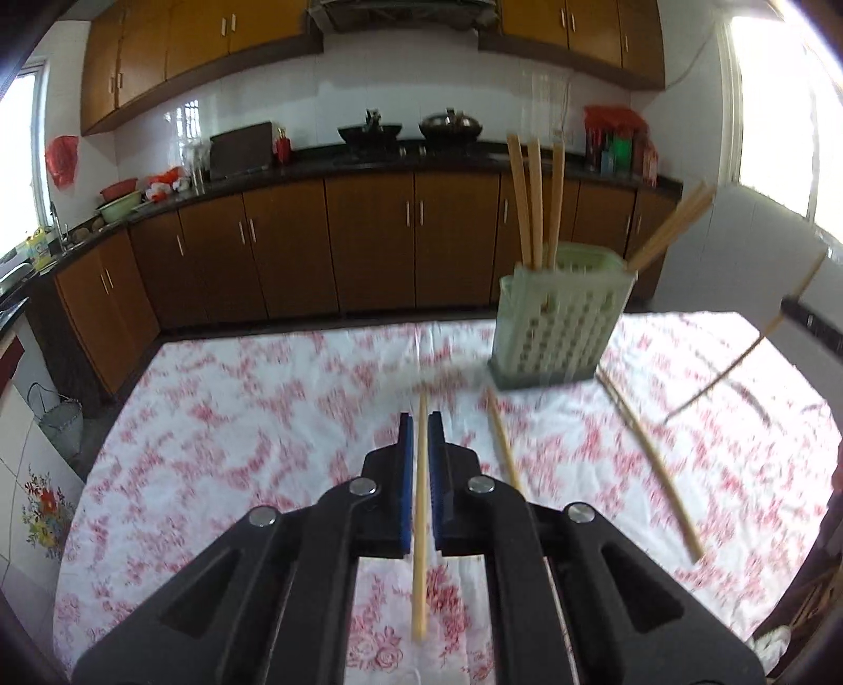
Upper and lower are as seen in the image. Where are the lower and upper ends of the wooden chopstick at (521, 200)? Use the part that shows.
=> (527, 268) and (512, 133)
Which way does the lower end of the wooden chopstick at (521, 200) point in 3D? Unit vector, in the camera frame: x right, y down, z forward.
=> [0.29, 0.48, 0.83]
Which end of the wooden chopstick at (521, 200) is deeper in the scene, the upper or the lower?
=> the lower end
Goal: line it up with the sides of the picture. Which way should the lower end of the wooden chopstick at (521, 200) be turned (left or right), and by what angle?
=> turn it 6° left
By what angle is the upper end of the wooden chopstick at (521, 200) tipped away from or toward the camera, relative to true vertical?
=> 28° toward the camera
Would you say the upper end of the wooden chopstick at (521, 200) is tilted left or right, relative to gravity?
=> left
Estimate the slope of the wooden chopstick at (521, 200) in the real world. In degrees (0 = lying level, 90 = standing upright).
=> 60°
